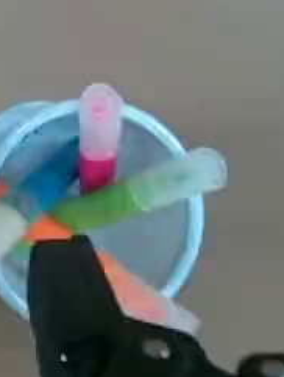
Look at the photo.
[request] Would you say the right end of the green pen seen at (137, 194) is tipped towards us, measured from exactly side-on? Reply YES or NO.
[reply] YES
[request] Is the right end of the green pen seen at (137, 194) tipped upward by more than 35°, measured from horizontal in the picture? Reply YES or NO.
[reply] NO
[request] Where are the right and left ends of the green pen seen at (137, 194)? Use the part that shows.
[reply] (224, 161) and (53, 226)
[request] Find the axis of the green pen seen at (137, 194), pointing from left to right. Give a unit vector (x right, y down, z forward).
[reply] (0.82, -0.34, -0.46)
